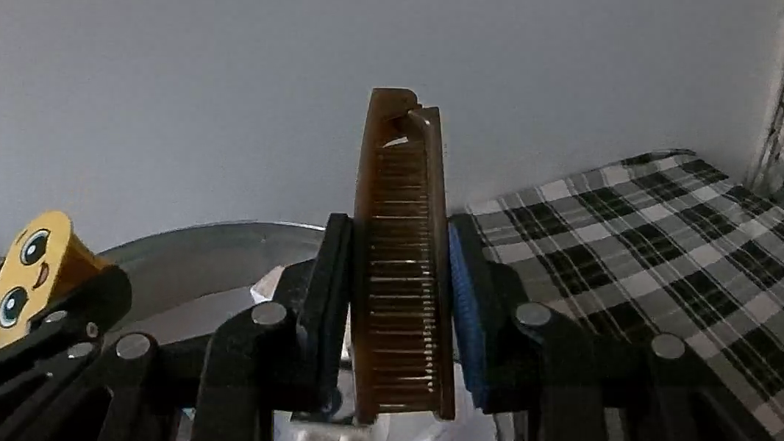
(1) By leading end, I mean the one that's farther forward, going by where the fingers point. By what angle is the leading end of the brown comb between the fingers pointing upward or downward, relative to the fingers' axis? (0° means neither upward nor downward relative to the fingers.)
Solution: Up by 38 degrees.
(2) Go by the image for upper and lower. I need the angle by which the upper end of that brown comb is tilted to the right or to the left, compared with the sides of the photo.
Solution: Left by 1 degree.
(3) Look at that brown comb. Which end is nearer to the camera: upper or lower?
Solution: Lower.
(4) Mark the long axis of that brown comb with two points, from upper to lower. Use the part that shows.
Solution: column 399, row 87 and column 404, row 422
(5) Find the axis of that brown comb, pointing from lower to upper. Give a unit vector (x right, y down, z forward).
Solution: [-0.01, -0.92, 0.40]
